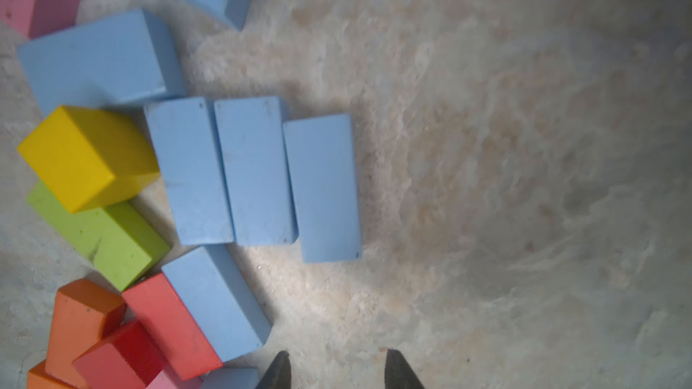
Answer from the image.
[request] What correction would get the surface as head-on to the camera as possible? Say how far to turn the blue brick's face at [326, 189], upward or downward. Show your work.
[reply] Normal (right, down, forward): x=-0.05, y=0.16, z=-0.99
Result: Turn it 9 degrees up.
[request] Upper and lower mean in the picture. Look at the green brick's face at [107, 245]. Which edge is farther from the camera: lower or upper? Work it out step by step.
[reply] Normal (right, down, forward): x=-0.03, y=0.16, z=-0.99
Result: Lower.
